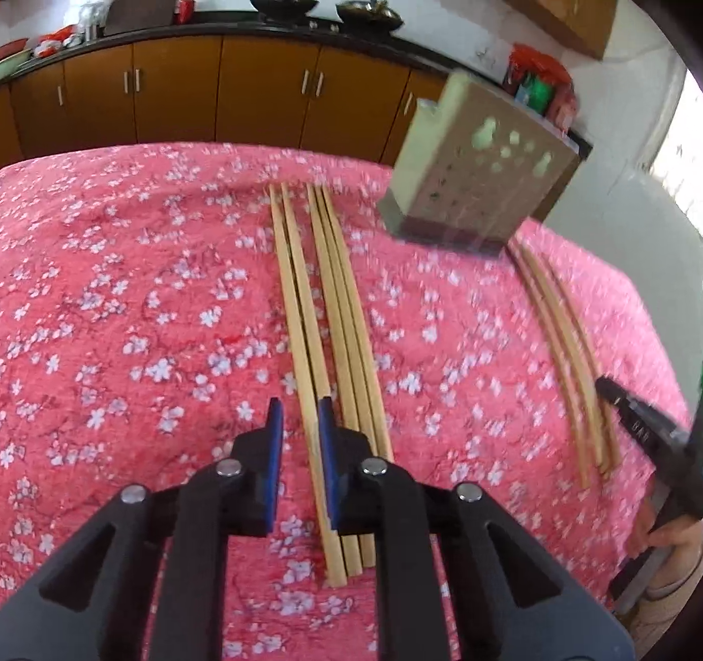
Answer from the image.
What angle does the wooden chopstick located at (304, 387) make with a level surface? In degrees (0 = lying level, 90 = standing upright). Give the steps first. Ends: lower (336, 587); upper (273, 184)
Axis, upper to lower (right, down, forward): [0.22, 0.83, -0.50]
Up: [0.31, -0.55, -0.78]
Result: 0°.
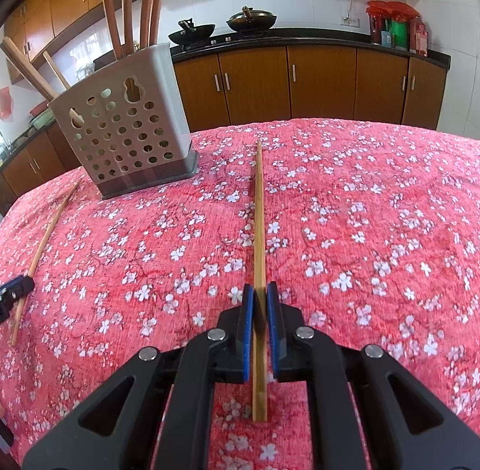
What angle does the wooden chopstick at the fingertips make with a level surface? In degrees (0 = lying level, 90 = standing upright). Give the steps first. Ends: upper (259, 140); lower (260, 421)
Axis, lower to upper (right, down, forward): [0.05, -0.76, 0.65]
Up: [-0.16, -0.65, -0.74]
Result: 0°.
